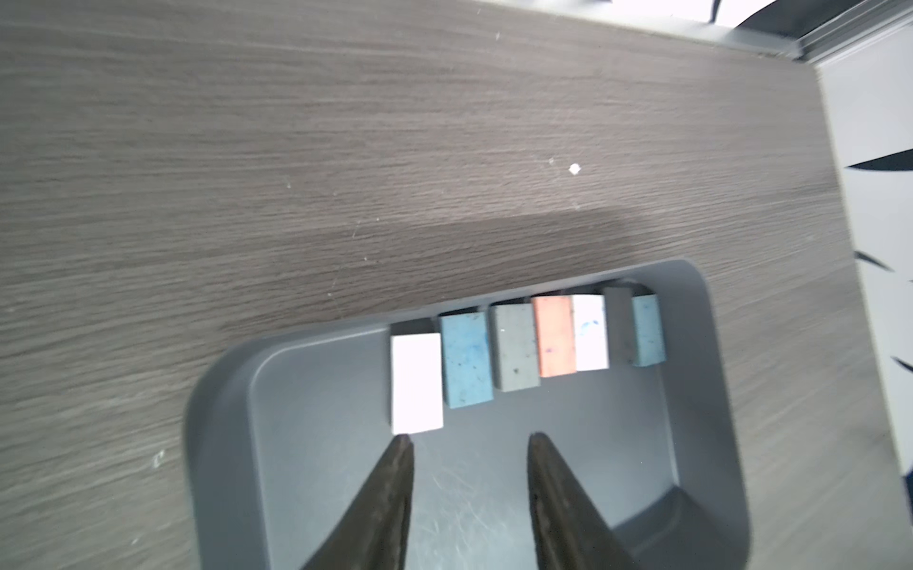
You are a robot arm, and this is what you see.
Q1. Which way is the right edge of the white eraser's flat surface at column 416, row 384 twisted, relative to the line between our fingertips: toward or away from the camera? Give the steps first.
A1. Normal (right, down, forward): (0.38, -0.04, -0.93)
Line between the fingertips: (1.00, 0.00, -0.03)
Result: Away.

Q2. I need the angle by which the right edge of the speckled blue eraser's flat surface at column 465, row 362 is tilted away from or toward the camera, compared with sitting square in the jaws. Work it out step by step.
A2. Normal (right, down, forward): (0.35, -0.08, -0.94)
Line between the fingertips: (1.00, 0.00, -0.03)
Result: 22° away.

